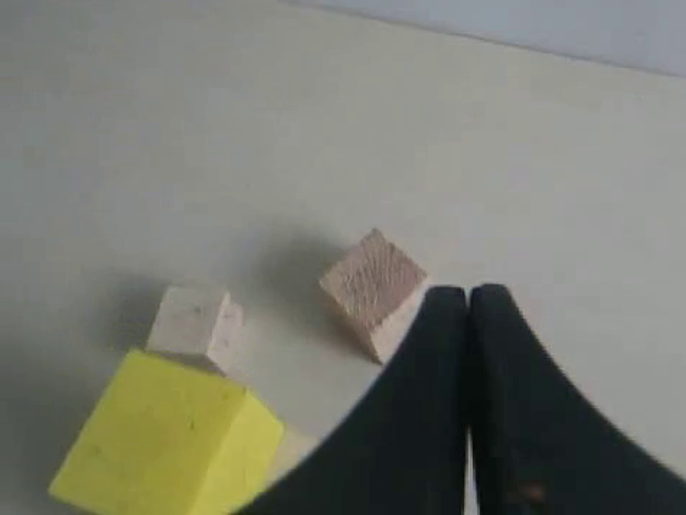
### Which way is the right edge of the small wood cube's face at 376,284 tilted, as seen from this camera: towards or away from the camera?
Towards the camera

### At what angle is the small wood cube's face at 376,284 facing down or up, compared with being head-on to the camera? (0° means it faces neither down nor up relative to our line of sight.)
26 deg up

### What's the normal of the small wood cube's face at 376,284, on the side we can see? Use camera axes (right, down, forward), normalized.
[-0.24, -0.46, -0.85]

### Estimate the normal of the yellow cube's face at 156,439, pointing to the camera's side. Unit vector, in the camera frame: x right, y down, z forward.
[-0.22, -0.43, -0.88]

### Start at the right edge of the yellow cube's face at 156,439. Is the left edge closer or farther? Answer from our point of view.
Farther

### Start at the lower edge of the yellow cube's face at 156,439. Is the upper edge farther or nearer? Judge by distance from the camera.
Farther

